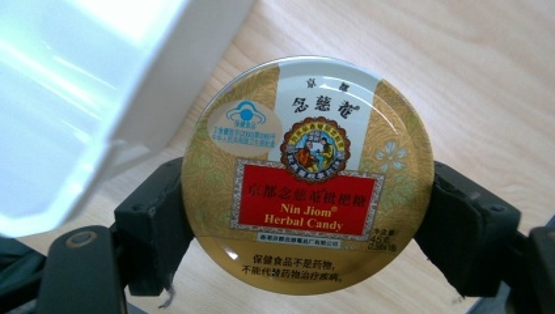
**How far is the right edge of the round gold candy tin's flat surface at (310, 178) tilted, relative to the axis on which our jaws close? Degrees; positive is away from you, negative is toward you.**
0

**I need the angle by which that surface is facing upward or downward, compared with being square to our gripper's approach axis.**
Up by 3 degrees

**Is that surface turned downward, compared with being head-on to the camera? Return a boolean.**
True

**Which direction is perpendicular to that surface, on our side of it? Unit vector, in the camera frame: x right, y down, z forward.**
x=0.01, y=0.26, z=-0.96

